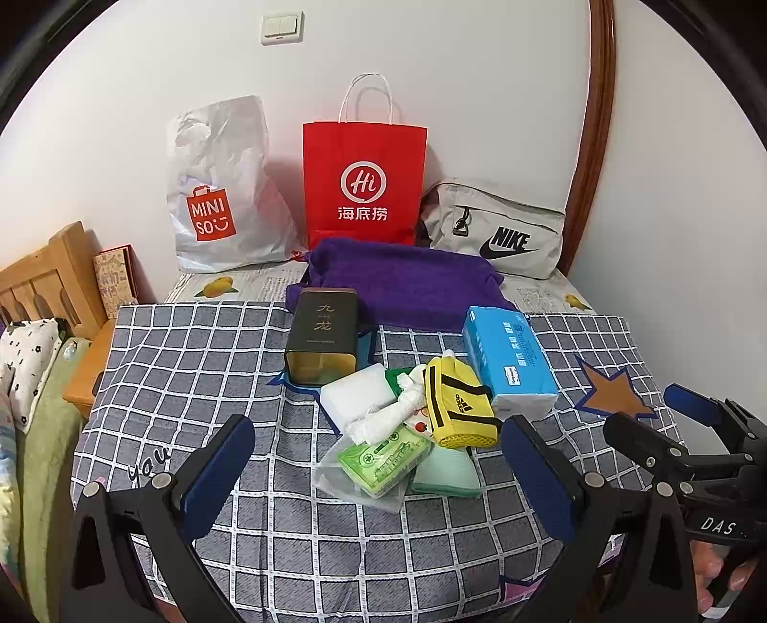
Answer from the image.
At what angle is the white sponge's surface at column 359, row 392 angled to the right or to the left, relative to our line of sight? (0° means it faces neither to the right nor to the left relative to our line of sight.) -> 10° right.
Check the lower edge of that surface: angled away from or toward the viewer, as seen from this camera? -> Toward.
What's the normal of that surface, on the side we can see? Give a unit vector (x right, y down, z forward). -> x=0.20, y=-0.76, z=-0.62
